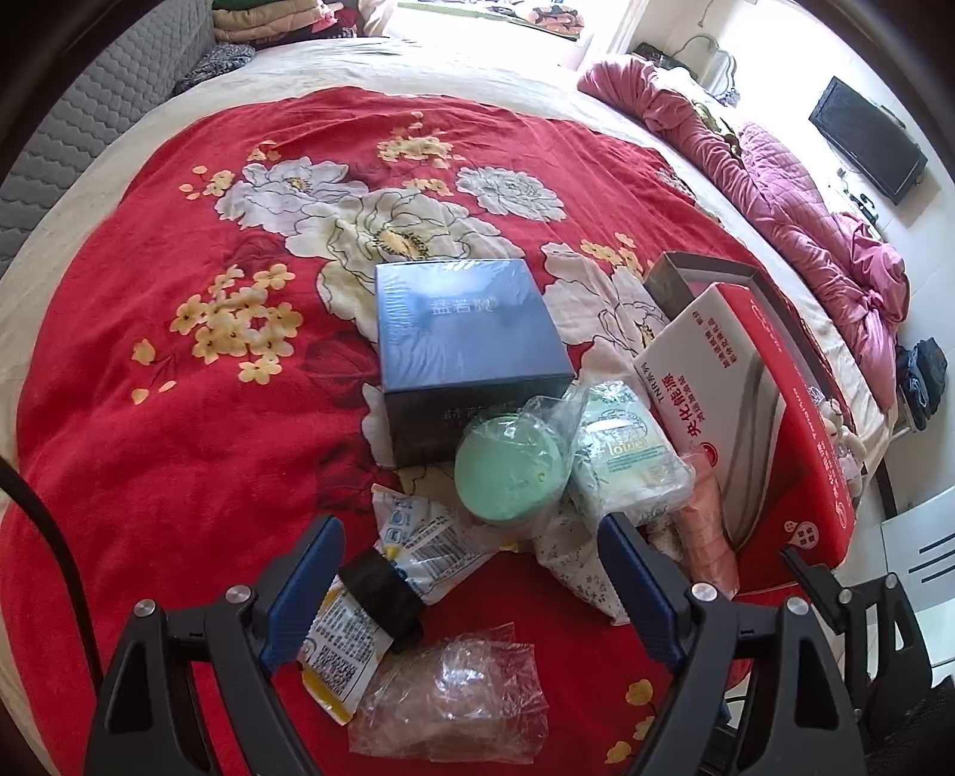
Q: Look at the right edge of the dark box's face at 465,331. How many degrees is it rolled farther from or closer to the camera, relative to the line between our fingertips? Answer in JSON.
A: {"direction": "farther", "degrees": 6}
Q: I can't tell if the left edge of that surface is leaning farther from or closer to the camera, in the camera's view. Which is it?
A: closer
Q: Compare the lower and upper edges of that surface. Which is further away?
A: upper
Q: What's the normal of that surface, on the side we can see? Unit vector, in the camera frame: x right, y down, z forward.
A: x=0.13, y=-0.53, z=-0.84
